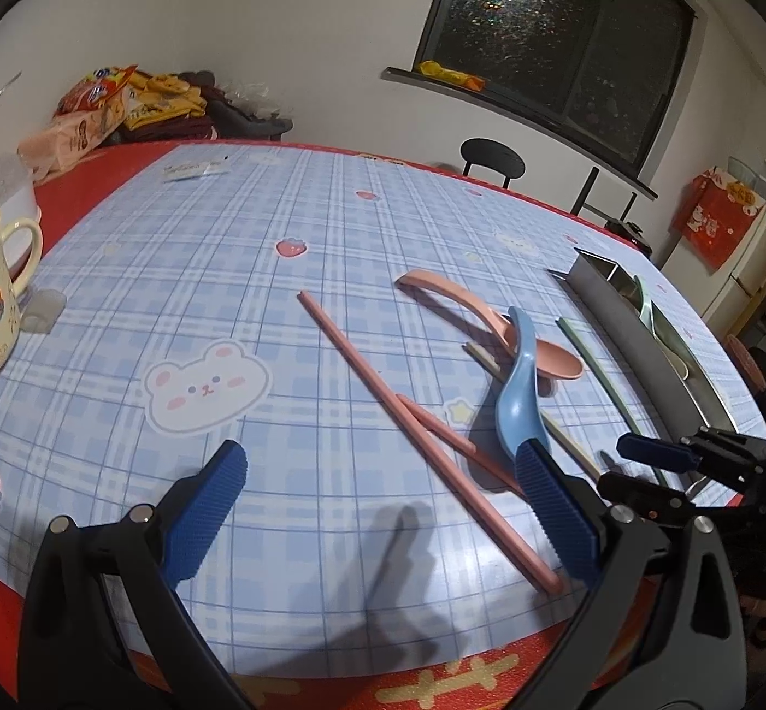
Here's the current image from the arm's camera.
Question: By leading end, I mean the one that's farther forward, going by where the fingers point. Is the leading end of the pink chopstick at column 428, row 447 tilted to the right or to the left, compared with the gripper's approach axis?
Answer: left

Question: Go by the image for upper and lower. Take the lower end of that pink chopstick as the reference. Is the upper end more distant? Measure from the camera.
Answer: yep

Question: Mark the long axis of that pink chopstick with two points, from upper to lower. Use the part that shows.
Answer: column 301, row 291 and column 558, row 595

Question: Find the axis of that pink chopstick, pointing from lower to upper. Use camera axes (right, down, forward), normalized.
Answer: (-0.59, -0.68, 0.43)

